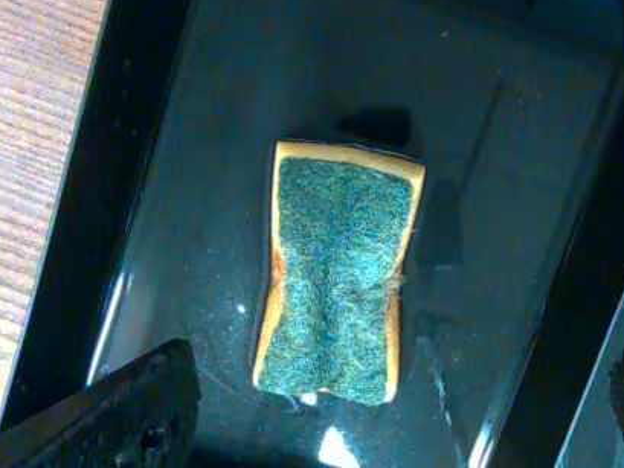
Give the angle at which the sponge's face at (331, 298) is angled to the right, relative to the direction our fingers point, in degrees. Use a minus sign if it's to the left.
5
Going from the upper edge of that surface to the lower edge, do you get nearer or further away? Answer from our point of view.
further away
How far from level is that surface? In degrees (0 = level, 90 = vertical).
4 deg
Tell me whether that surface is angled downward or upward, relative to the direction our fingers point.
upward
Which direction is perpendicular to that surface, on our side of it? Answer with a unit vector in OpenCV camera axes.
x=-0.10, y=0.27, z=-0.96
